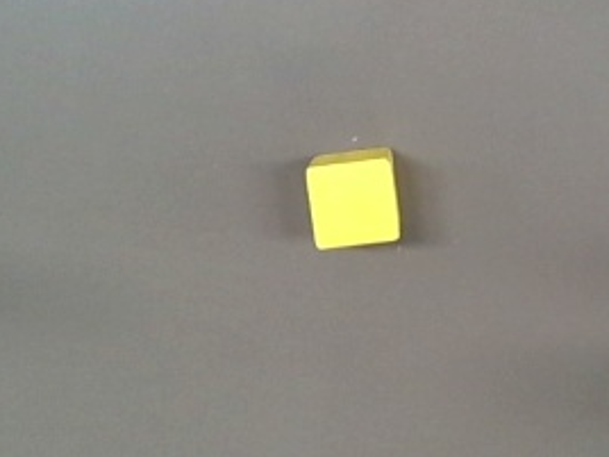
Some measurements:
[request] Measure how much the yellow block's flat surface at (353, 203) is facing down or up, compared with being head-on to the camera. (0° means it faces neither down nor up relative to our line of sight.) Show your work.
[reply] Normal (right, down, forward): [-0.15, 0.21, -0.97]
Result: Down by 10°.
